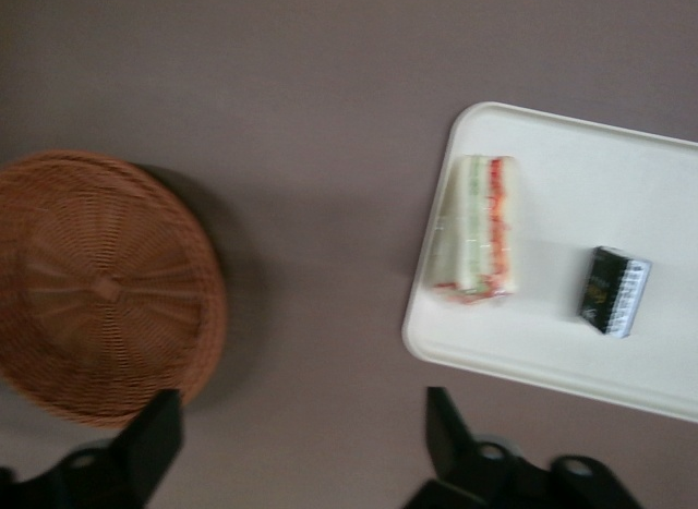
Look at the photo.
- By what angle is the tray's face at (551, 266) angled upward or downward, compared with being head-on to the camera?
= 14° downward
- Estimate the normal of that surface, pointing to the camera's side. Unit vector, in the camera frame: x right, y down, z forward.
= x=-0.11, y=0.21, z=-0.97
